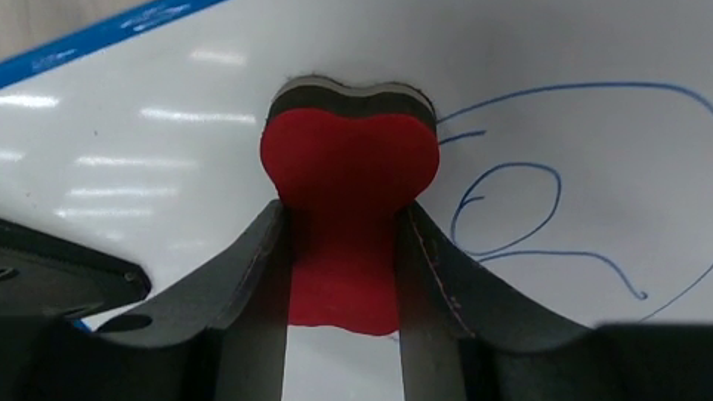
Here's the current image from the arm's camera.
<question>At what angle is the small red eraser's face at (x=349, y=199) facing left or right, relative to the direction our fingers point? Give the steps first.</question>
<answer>Normal (right, down, forward): [-0.01, 0.63, -0.78]
Fingers: [-0.01, -0.83, 0.56]
Result: 1° left</answer>
